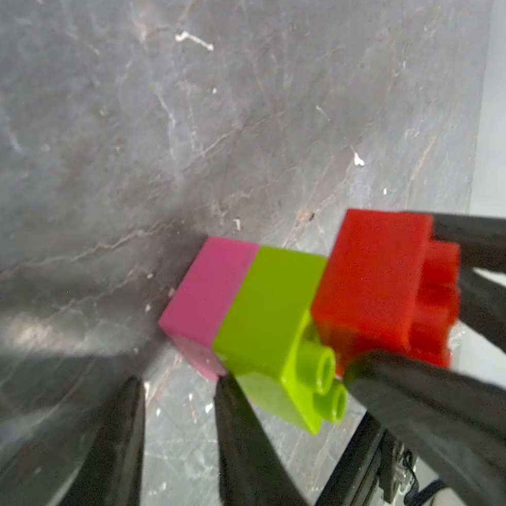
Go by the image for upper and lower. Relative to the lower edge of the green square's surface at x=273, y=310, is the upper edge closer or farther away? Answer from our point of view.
farther away
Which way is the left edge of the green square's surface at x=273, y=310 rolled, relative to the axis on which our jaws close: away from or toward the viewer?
away from the viewer
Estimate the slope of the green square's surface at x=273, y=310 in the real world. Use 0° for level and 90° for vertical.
89°
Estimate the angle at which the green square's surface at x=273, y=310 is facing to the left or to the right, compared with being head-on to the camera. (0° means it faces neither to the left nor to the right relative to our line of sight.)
to the left by 18°
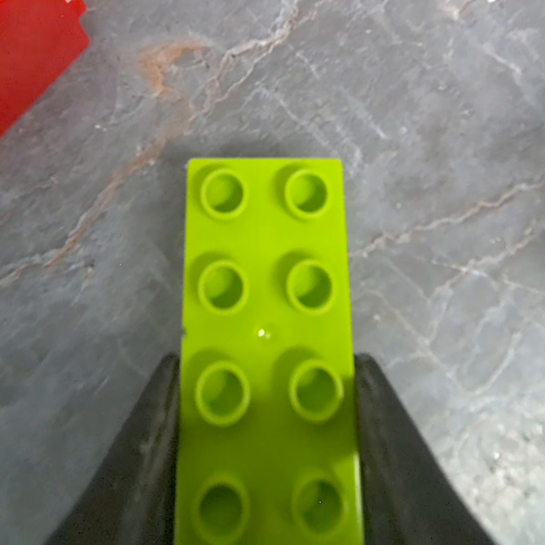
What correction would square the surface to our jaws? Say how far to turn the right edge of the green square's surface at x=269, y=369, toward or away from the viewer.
turn it toward the viewer by 2°
